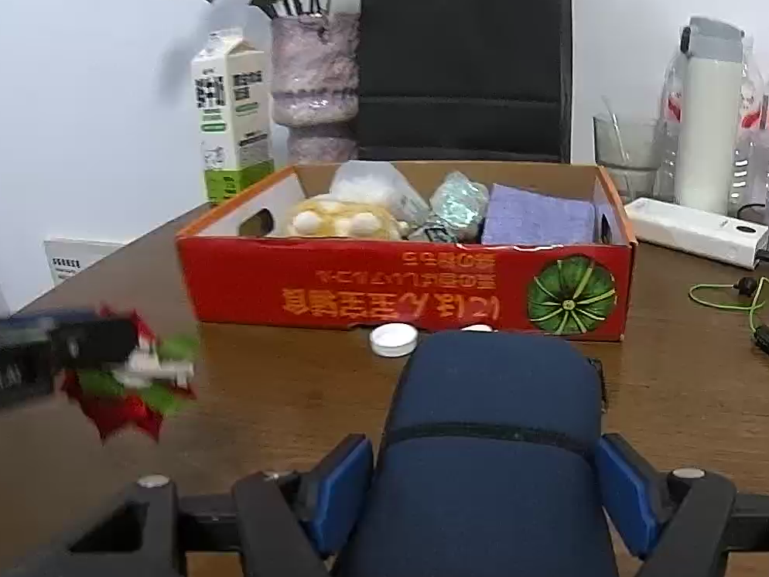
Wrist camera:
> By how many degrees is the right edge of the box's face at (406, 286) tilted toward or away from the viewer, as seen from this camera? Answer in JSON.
{"direction": "toward", "degrees": 14}
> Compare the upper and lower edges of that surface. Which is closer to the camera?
Upper.
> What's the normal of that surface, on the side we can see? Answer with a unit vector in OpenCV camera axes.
(-0.25, 0.47, -0.85)
